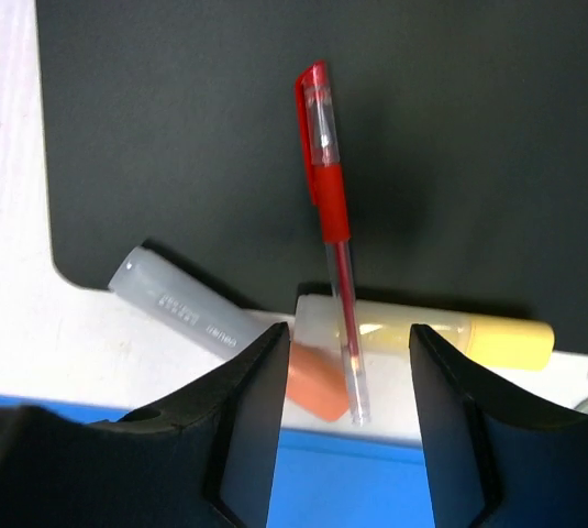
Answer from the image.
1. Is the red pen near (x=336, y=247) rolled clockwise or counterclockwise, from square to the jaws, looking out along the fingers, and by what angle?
Counterclockwise by 8°.
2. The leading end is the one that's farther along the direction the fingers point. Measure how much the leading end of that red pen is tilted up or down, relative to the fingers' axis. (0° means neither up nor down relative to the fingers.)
Up by 63°.
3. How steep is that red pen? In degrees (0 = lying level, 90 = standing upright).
2°.
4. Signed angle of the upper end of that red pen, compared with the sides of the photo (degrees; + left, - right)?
9
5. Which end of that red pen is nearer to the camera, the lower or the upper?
The upper end.
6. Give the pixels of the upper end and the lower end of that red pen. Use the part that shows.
(x=308, y=63) and (x=362, y=424)
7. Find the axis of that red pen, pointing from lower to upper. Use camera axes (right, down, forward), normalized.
[-0.18, -0.93, -0.33]
